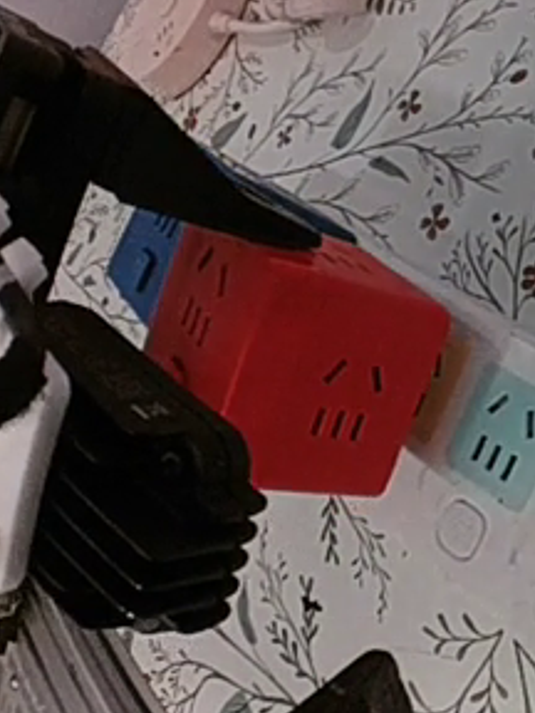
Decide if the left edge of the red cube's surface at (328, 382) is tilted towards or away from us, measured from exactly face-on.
Towards us

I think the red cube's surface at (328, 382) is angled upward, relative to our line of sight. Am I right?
No

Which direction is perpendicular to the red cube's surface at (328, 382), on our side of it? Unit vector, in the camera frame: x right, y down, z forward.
x=0.43, y=0.39, z=-0.81

